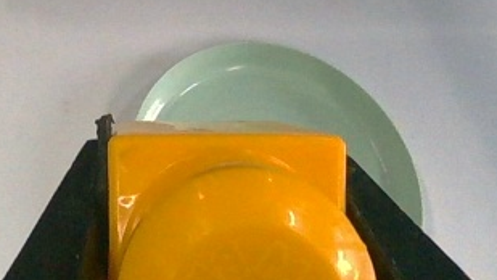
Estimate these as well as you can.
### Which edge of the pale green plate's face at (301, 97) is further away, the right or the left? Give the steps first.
Normal (right, down, forward): x=0.26, y=-0.34, z=-0.90
Result: Right

